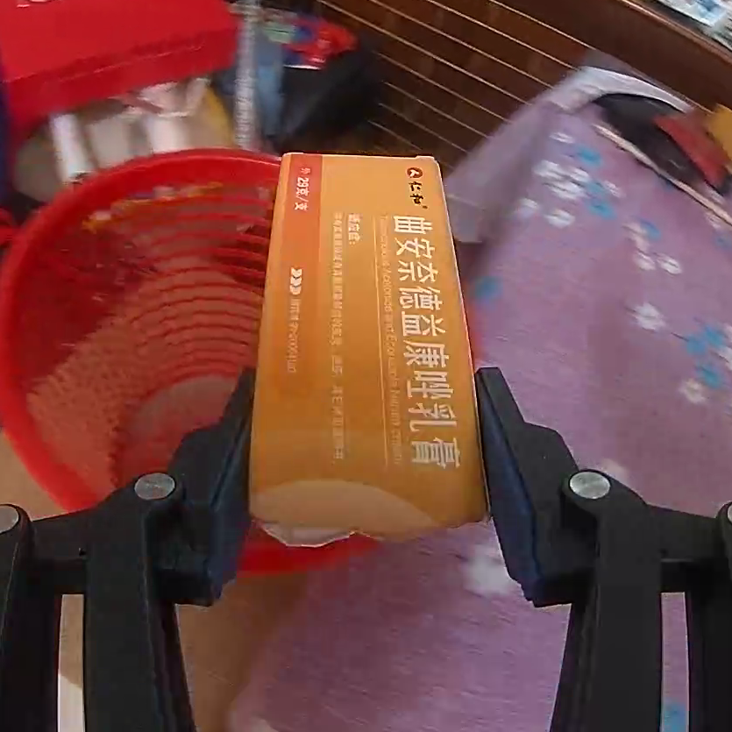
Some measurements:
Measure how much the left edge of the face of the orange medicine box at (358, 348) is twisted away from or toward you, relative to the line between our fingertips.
4° toward

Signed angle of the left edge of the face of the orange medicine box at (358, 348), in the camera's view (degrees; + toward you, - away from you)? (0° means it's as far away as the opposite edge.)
4

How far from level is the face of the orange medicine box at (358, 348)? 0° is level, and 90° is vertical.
11°

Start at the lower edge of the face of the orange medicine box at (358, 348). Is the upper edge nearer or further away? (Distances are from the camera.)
further away

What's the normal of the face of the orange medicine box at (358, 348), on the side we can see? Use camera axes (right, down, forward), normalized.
(0.07, -0.50, -0.86)

